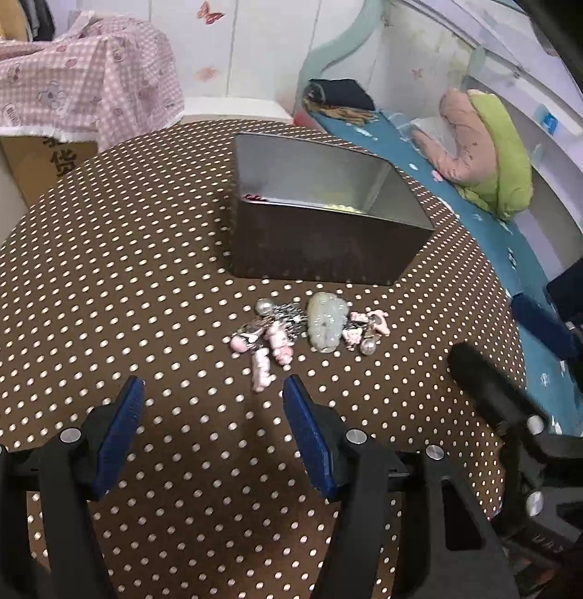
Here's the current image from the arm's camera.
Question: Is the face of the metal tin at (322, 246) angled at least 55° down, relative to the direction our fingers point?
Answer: no

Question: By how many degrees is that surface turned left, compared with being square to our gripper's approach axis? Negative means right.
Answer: 0

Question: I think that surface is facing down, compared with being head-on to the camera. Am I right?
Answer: yes

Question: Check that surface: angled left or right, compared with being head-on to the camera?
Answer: right

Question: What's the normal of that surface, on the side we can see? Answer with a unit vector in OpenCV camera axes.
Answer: x=0.13, y=0.85, z=-0.52

